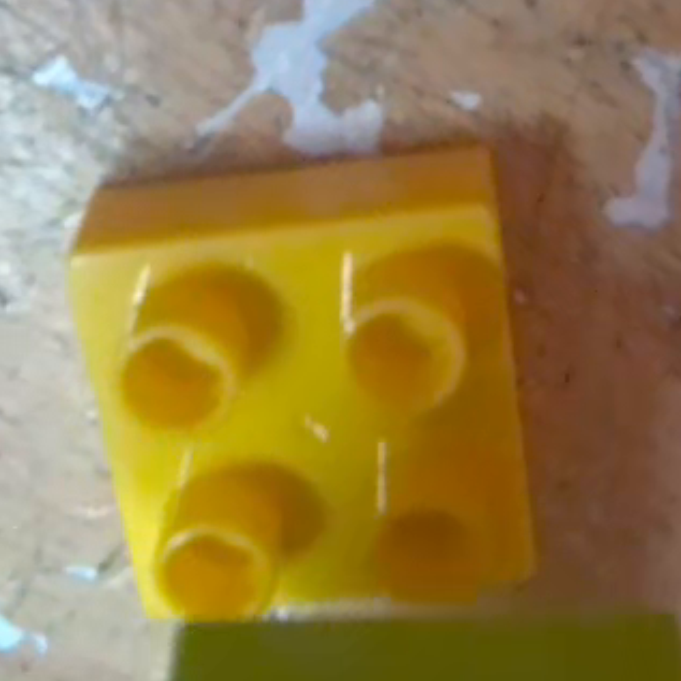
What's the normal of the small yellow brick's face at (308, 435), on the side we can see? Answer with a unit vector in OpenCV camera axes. (-0.04, 0.46, -0.89)
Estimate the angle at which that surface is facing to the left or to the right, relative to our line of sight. left by 4°
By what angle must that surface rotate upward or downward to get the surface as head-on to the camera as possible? turn it up by 31°
